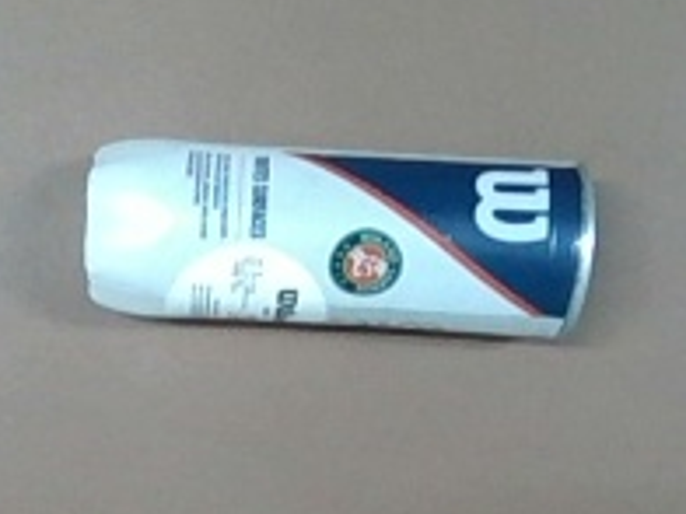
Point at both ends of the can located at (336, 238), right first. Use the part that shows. (593, 251) and (85, 227)
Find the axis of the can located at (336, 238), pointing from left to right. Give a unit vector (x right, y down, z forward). [1.00, 0.05, 0.07]
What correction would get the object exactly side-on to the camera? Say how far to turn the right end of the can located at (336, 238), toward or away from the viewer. turn it toward the viewer by 4 degrees
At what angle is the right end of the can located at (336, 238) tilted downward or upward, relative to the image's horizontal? down by 3 degrees
